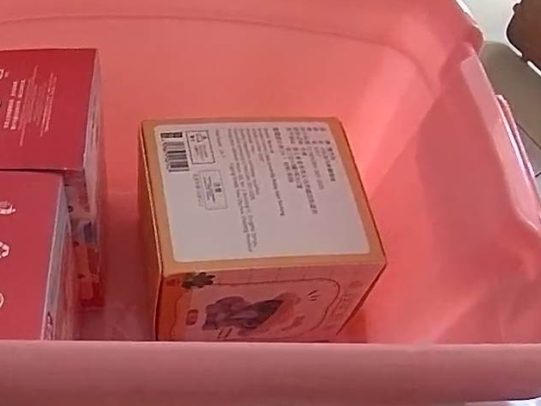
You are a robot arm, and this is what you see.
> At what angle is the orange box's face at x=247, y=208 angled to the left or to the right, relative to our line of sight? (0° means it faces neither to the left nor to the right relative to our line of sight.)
11 deg right
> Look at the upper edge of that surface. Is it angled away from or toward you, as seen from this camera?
away
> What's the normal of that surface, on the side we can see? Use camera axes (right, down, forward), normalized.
[0.19, -0.58, -0.79]
